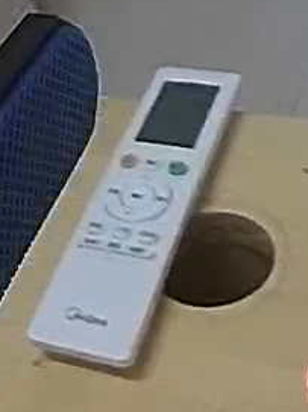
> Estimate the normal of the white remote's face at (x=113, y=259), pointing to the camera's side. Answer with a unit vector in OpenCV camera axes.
(-0.18, -0.67, -0.72)
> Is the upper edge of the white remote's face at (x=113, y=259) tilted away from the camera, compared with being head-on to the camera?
yes
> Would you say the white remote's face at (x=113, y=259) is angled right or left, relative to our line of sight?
left
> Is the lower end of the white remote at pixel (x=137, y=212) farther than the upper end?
no
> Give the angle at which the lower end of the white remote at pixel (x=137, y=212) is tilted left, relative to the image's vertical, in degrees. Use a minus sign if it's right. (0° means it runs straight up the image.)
25
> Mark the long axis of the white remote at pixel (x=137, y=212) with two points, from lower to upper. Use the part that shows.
(x=69, y=362) and (x=208, y=61)
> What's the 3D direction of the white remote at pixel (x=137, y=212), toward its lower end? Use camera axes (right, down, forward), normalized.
(-0.34, 0.73, -0.59)
